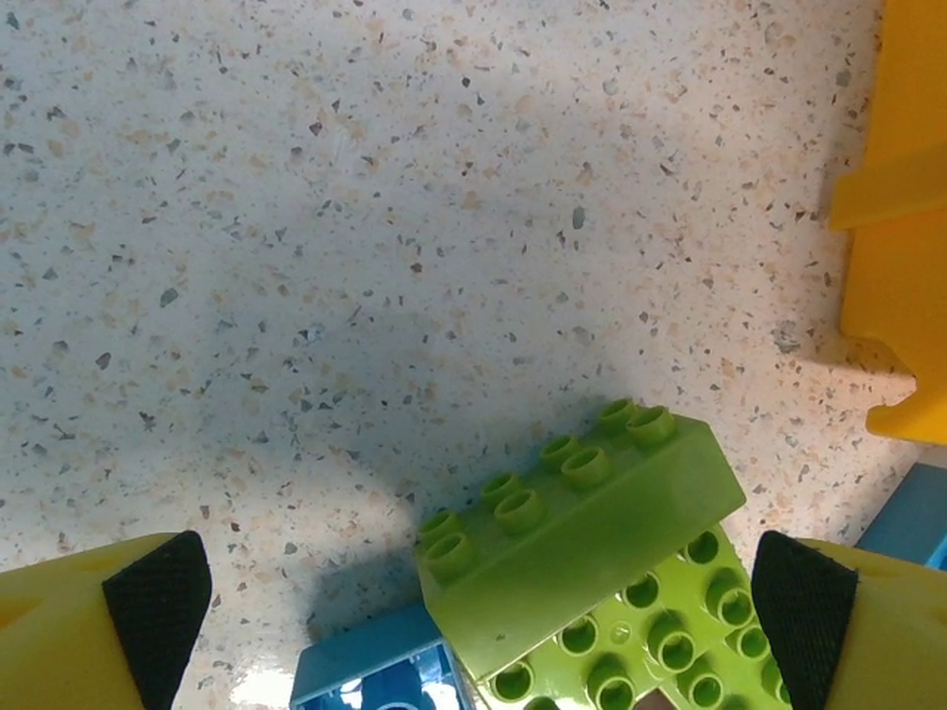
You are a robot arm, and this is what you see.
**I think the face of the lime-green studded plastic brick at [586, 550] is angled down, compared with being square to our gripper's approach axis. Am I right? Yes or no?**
No

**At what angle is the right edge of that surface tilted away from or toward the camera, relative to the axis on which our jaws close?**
11 degrees away from the camera

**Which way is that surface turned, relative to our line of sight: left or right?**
Right

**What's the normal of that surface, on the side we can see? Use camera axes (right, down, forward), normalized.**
x=0.16, y=0.00, z=-0.99

